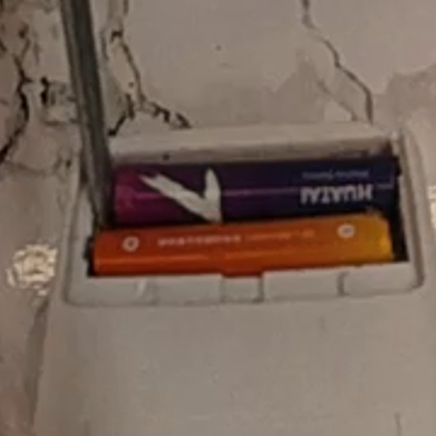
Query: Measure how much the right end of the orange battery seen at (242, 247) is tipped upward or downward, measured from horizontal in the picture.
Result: 3° up
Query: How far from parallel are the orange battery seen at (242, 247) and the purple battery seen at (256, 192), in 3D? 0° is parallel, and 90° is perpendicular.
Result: 1°
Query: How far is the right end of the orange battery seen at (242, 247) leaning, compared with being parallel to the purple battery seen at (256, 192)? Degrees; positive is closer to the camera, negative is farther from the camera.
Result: 0
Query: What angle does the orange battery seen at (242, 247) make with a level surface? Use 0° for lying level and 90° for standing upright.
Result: 8°
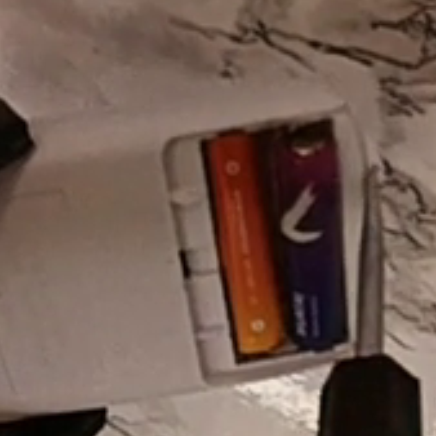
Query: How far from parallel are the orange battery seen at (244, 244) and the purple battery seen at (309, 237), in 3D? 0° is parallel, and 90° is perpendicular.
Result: 2°
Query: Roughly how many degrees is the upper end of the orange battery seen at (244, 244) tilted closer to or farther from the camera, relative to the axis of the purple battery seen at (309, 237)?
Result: 1° farther
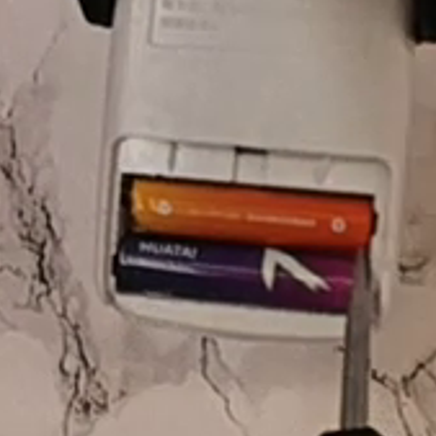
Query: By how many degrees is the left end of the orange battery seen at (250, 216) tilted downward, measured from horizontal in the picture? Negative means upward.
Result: -5
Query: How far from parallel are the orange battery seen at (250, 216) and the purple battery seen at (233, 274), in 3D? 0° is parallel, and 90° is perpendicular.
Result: 1°
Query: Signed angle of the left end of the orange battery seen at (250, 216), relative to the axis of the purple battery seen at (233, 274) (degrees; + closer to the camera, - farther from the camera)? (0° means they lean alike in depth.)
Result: 0
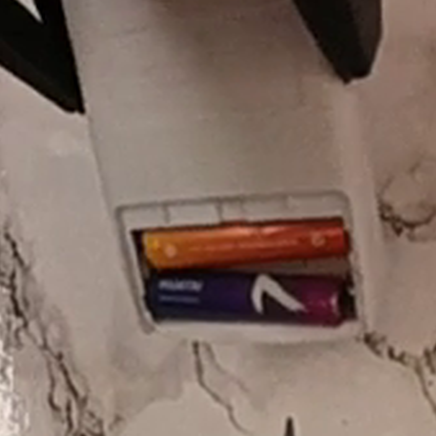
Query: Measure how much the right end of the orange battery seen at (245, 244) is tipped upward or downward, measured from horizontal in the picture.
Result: 5° up
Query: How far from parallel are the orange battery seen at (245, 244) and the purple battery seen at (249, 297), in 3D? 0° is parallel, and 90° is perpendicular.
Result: 6°
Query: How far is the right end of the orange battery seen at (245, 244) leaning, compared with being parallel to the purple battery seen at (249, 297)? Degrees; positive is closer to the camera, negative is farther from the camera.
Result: -3
